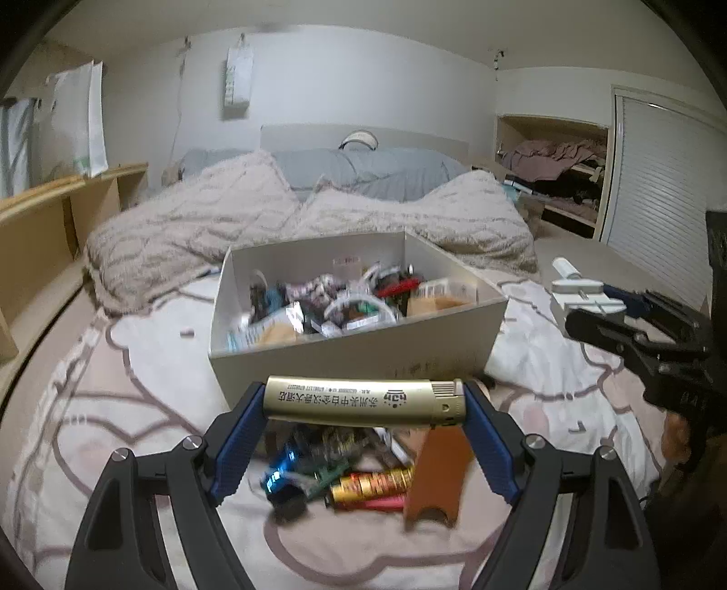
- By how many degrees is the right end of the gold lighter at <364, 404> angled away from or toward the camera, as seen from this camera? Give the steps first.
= Ends: right <465, 403>; left <264, 396>
Axis, left to right (right, down, forward): [1.00, 0.02, -0.06]
Result: 3 degrees toward the camera
